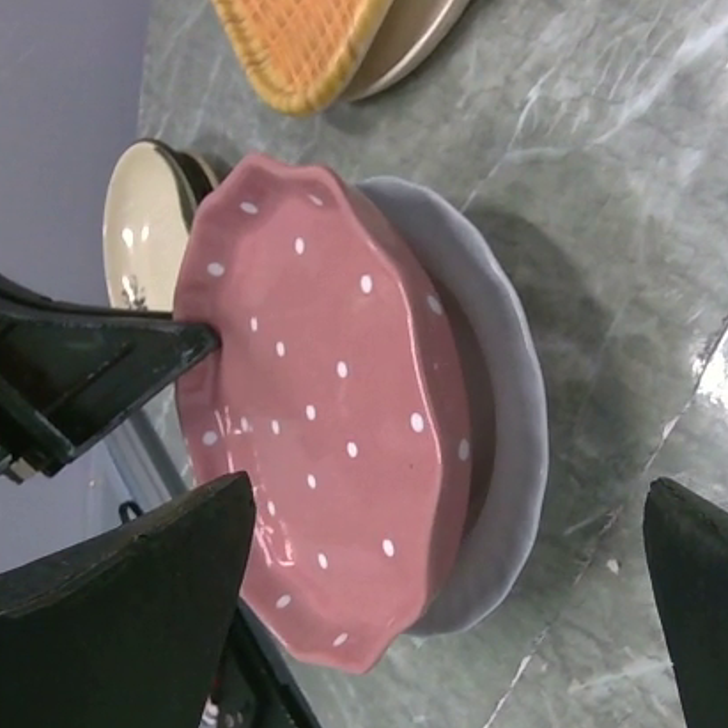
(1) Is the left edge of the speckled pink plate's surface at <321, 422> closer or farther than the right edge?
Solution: farther
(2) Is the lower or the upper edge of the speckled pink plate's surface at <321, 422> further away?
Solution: lower
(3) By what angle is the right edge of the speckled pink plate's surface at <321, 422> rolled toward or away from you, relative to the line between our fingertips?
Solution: toward by 47°
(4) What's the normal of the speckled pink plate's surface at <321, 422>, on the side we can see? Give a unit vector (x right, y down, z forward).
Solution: x=-0.83, y=0.12, z=-0.54
